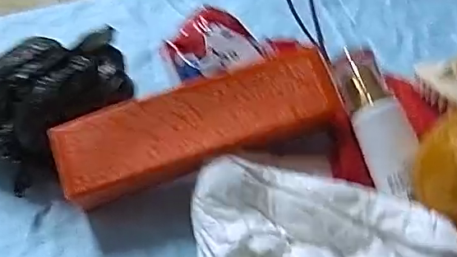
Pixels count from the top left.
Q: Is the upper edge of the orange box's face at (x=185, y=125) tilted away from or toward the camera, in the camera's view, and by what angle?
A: 19 degrees away
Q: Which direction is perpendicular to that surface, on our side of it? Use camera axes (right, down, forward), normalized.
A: (0.06, -0.32, -0.94)
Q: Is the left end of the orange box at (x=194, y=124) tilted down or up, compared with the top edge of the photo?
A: Down
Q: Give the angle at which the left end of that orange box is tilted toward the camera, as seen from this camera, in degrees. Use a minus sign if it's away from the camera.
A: 7
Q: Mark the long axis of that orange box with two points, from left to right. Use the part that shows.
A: (x=58, y=178) and (x=332, y=76)
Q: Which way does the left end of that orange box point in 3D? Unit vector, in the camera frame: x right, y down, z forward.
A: (-0.92, 0.34, -0.17)
